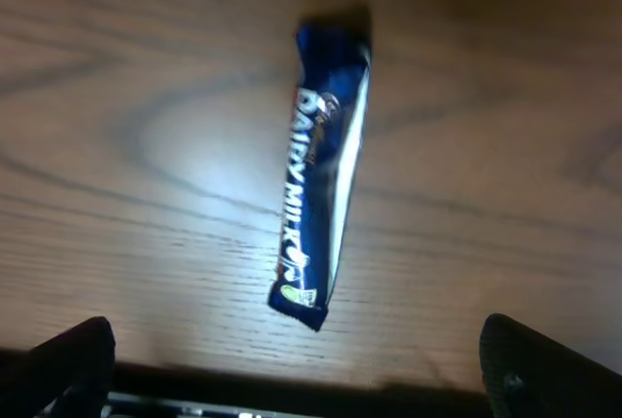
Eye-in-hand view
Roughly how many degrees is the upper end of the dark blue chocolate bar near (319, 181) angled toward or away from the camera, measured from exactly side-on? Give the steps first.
Ends: upper (340, 26); lower (298, 327)
Axis, lower to upper (right, down, forward): [0.12, -0.93, -0.36]
Result: 19 degrees toward.

